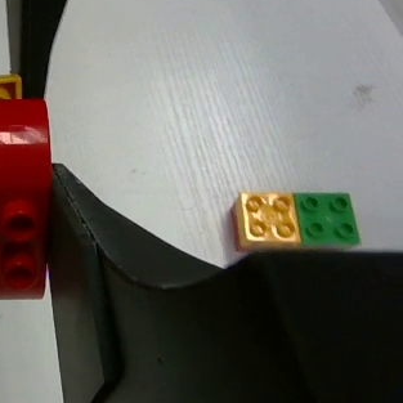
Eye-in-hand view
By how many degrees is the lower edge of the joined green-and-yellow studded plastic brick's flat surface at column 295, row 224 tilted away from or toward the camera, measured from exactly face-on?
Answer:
13 deg toward
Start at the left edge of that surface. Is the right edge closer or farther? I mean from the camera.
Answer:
farther
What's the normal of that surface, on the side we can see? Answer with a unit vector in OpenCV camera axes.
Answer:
(0.09, -0.24, -0.97)
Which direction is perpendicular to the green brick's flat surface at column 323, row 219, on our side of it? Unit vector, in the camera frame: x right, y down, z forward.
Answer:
(0.12, -0.25, -0.96)
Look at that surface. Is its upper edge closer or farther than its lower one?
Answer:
farther
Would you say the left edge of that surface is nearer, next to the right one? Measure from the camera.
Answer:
yep
